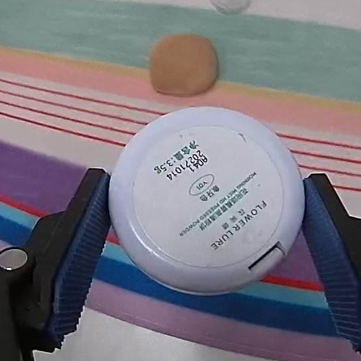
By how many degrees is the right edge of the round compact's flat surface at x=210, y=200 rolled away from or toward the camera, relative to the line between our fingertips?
0°
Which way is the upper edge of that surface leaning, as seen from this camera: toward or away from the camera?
away
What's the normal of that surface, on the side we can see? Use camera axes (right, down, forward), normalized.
(-0.04, -0.30, -0.95)
